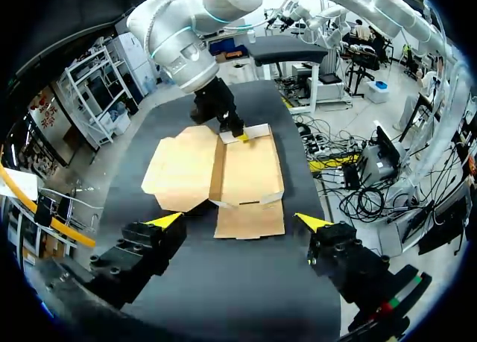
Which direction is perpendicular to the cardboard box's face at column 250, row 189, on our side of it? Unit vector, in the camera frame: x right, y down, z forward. x=-0.20, y=-0.55, z=-0.81
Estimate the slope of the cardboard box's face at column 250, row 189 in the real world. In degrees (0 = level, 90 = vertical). 0°
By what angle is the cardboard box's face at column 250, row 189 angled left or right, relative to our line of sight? left by 9°
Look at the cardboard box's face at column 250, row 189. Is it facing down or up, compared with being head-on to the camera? up
